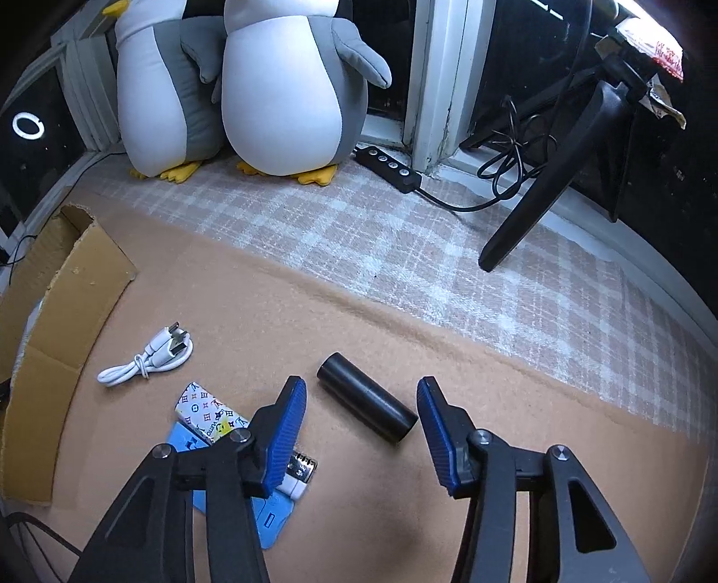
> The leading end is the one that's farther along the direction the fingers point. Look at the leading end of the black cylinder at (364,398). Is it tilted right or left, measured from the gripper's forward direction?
left
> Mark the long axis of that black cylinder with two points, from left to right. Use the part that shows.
(324,362) and (406,433)
